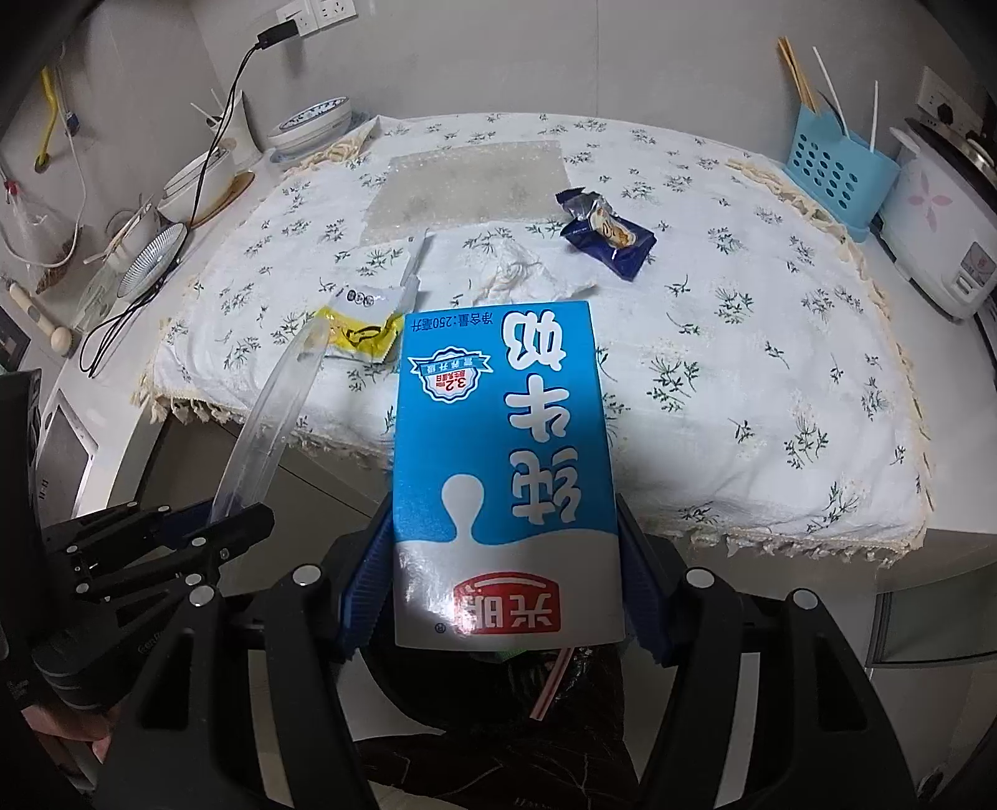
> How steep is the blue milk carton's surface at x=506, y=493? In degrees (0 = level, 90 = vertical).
6 degrees
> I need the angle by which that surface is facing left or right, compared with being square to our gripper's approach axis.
5 degrees left
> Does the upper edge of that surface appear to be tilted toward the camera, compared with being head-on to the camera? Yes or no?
no
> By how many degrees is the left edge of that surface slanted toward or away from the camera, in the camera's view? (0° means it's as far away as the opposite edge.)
4 degrees away from the camera
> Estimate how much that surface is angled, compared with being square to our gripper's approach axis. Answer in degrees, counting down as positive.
-36
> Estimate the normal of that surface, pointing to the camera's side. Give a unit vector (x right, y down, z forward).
(-0.09, -0.37, -0.93)
